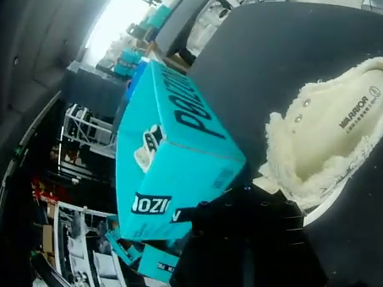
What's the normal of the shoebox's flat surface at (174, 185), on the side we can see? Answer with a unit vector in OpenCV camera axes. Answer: x=0.31, y=0.59, z=-0.75
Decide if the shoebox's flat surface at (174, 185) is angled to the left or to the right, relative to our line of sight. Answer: to the right
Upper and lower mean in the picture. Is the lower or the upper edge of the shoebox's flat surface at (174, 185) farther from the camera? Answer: the lower edge
